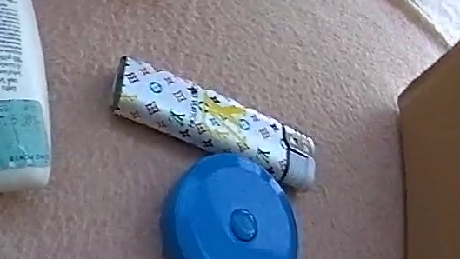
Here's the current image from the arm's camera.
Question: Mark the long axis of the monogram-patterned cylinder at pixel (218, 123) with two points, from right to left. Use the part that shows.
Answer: (318, 168) and (114, 83)

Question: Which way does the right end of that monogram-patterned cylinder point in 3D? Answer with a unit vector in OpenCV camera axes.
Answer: (0.87, 0.32, 0.39)

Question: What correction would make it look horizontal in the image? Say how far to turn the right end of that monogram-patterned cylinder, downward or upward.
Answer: Turn it upward by 23 deg.

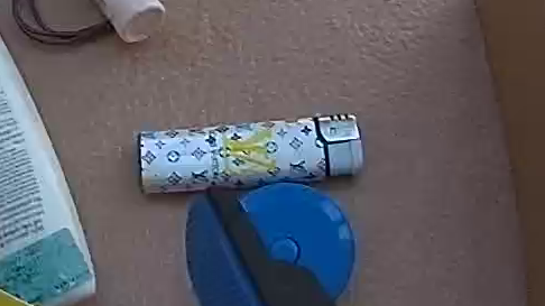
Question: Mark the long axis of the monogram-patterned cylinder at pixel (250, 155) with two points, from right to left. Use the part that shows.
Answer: (361, 141) and (139, 166)

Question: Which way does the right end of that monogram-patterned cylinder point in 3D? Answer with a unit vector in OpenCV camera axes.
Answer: (0.99, -0.10, 0.12)

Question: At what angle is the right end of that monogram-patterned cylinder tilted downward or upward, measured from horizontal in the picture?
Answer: Upward by 6 deg.

